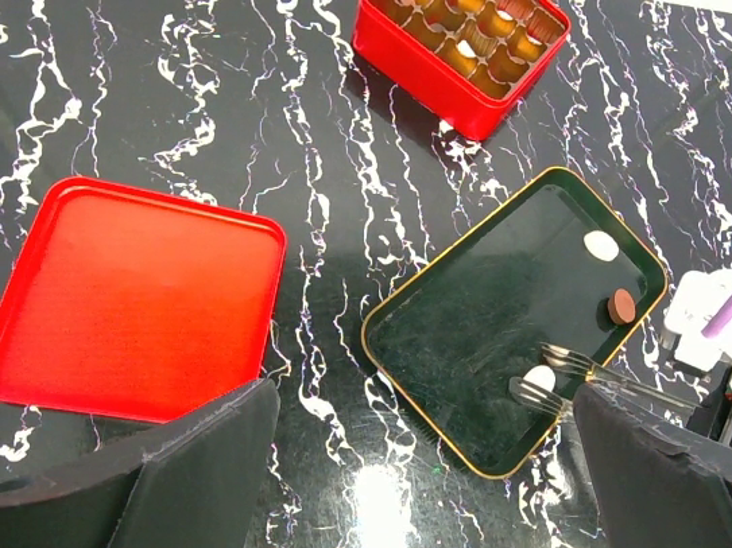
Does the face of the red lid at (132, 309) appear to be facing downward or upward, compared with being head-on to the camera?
Upward
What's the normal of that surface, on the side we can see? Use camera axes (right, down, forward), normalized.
(0.19, -0.41, -0.89)
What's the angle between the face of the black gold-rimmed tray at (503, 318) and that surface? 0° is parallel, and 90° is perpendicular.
1 degree
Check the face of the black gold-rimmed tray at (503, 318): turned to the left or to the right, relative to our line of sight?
To the right
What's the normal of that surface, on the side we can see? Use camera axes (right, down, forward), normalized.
(0.18, -0.40, -0.90)
